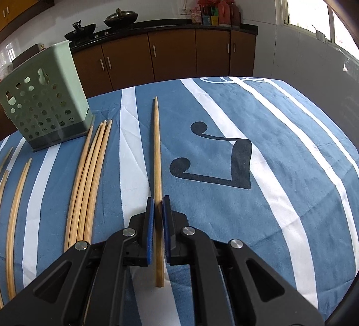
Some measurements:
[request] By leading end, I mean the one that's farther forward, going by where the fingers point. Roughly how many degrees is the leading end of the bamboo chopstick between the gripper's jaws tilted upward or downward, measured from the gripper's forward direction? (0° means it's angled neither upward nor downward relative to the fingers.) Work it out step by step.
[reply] Ends: upper (156, 96); lower (159, 287)
Axis, lower to upper (right, down, forward): x=-0.10, y=-0.77, z=0.64
Fingers: x=-0.13, y=-0.26, z=0.96
Result: 35 degrees upward
